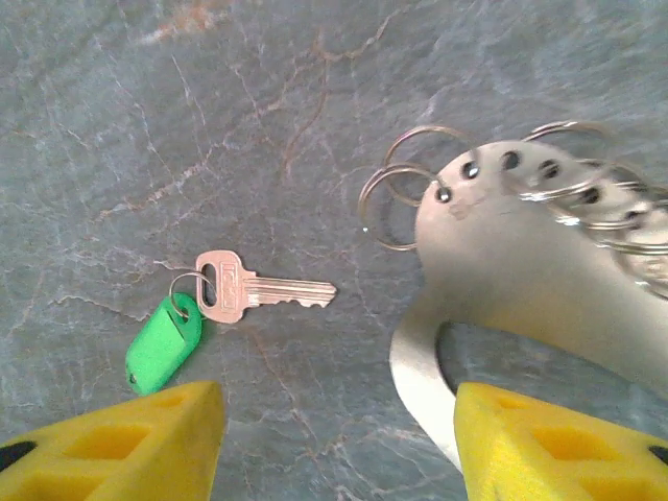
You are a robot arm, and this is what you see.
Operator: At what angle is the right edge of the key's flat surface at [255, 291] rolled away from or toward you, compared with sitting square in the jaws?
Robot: 24° toward me
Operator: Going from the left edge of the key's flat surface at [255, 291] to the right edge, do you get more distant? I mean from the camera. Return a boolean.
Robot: false
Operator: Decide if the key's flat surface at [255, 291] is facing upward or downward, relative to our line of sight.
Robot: downward
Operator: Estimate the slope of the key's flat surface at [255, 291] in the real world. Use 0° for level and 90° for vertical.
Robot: 2°
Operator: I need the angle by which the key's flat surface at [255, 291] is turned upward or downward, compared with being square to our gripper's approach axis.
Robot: 21° upward
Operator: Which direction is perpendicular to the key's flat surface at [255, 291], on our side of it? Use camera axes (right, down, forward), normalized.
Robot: [-0.41, 0.08, -0.91]
